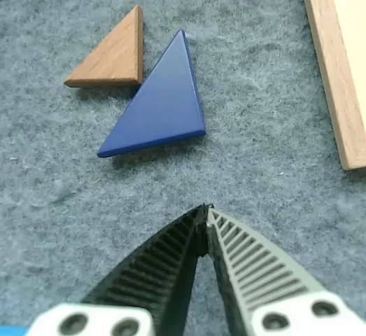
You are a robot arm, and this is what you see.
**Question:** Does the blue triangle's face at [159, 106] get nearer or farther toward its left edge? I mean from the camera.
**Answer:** Farther.

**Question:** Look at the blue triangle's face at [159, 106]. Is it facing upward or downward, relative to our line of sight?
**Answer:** Up.

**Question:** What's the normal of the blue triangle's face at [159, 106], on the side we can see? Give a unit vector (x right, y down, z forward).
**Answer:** (-0.21, -0.13, -0.97)

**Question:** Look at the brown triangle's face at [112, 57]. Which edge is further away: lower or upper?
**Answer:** Upper.

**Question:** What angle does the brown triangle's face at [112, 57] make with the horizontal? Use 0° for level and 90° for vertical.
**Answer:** 2 deg.

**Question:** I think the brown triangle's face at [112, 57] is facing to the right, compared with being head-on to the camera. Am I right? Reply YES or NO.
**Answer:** NO

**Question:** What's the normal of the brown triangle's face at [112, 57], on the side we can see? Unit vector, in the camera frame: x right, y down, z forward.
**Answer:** (-0.21, -0.10, -0.97)

